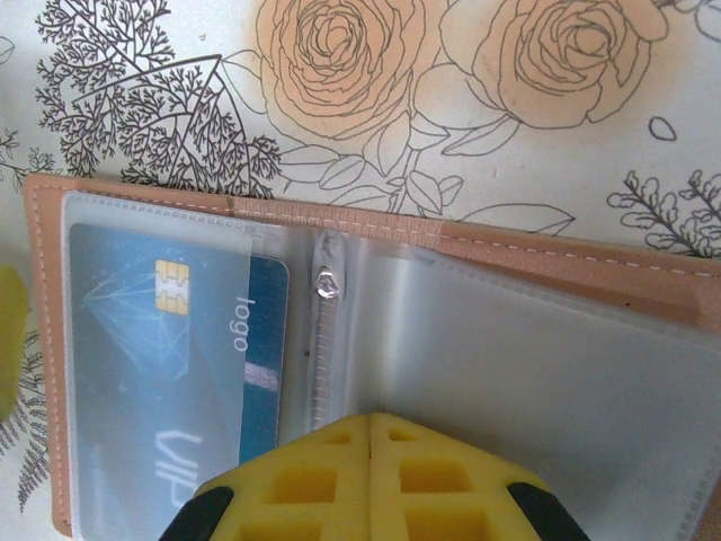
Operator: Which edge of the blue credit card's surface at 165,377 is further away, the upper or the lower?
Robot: lower
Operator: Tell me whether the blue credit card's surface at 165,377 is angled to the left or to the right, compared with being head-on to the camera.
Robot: left
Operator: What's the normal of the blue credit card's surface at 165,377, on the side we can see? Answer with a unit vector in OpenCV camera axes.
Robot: [-0.36, 0.16, -0.92]
